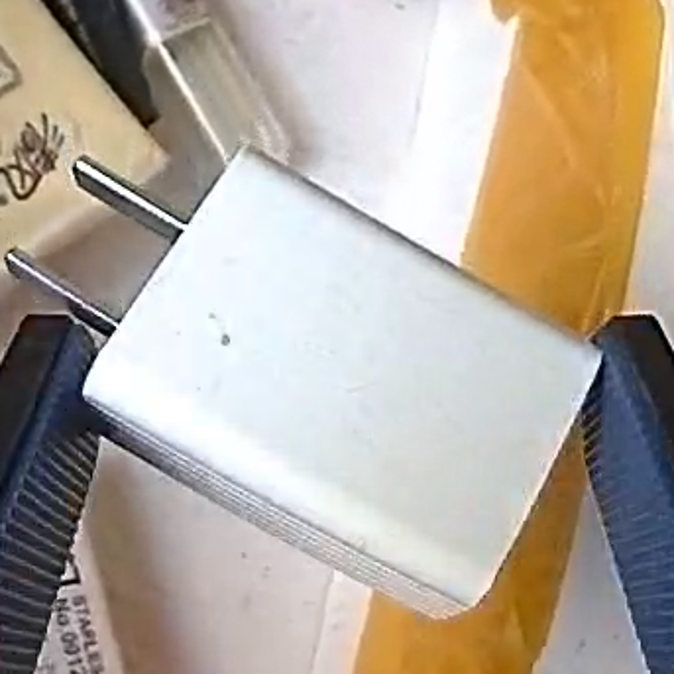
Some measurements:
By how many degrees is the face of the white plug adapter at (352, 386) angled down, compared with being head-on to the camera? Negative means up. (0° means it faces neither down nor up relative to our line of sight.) -12
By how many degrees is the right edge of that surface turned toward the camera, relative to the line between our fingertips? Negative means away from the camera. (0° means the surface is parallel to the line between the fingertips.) -6
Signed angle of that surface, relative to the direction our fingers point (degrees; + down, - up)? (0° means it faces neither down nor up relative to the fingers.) -44
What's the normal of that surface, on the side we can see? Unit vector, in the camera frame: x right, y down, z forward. (0.12, -0.24, -0.96)
